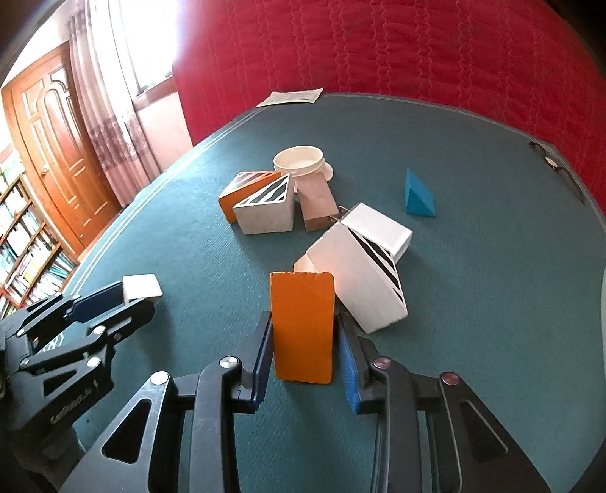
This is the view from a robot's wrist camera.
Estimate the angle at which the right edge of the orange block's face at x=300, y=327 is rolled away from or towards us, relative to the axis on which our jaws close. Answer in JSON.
{"direction": "towards", "degrees": 8}
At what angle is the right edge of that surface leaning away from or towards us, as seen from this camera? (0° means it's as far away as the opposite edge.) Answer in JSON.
{"direction": "towards", "degrees": 9}
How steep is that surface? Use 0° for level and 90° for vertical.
44°.
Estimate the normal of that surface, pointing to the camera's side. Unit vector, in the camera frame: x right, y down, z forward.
x=-0.13, y=0.06, z=-0.99
